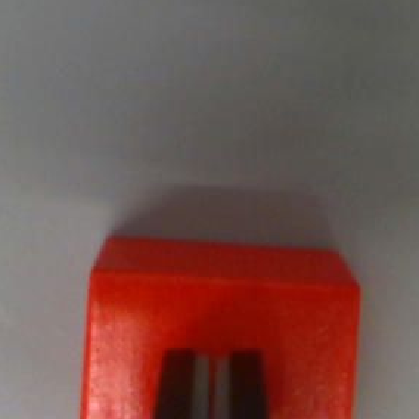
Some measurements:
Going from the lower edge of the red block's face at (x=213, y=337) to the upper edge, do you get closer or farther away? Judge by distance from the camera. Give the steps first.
Normal (right, down, forward): [0.02, 0.16, -0.99]
Result: closer
